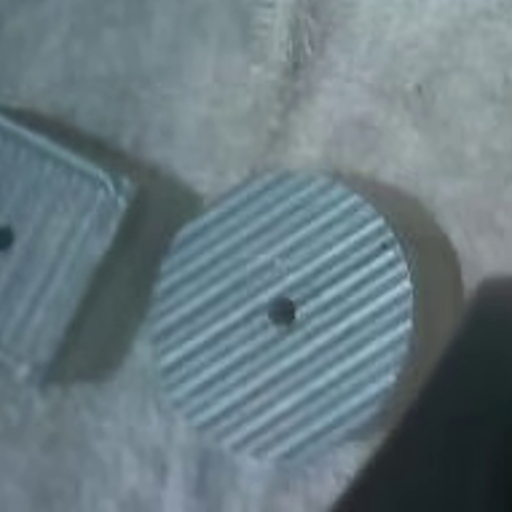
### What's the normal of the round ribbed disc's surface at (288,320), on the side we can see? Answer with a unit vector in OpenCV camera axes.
[-0.41, -0.01, -0.91]

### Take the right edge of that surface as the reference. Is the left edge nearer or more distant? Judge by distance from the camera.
More distant.

